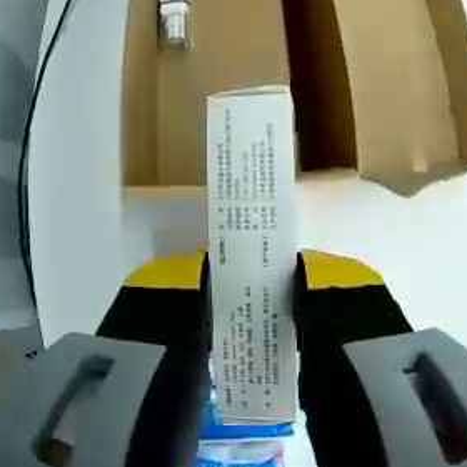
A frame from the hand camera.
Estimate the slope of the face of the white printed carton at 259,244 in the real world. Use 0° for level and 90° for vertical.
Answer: 6 deg
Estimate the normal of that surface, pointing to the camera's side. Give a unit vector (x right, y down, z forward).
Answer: [-0.12, 0.03, -0.99]
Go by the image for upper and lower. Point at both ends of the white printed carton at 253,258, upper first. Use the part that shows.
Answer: 250,86 and 256,425
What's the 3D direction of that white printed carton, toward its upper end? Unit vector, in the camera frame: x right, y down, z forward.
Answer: [-0.01, -1.00, -0.03]
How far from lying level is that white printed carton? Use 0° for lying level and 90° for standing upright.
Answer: 3 deg
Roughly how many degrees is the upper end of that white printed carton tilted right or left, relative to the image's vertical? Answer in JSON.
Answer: {"direction": "left", "degrees": 1}
